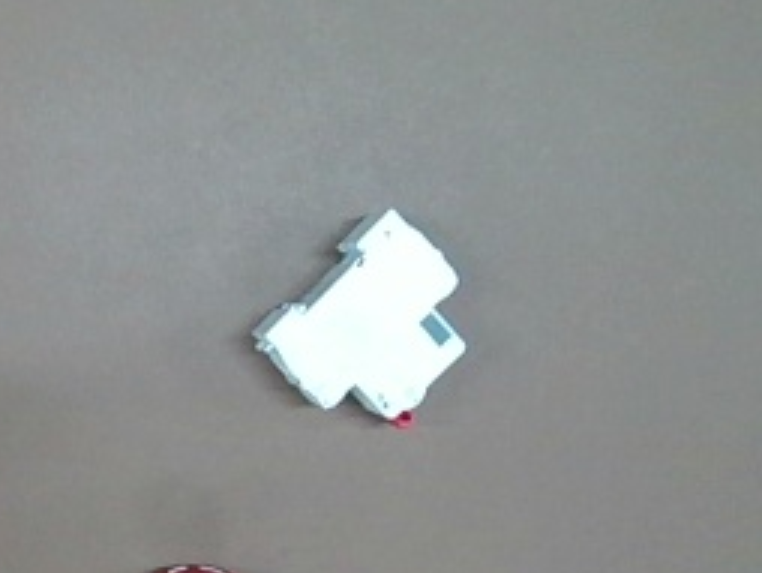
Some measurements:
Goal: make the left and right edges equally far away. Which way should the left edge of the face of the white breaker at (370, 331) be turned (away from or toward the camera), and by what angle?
Turn it away from the camera by 15 degrees.

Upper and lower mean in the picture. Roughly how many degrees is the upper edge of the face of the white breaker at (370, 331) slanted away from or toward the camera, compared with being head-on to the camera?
Toward by 2 degrees.

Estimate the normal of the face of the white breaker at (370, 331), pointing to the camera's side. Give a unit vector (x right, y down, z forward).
[0.26, 0.00, -0.97]

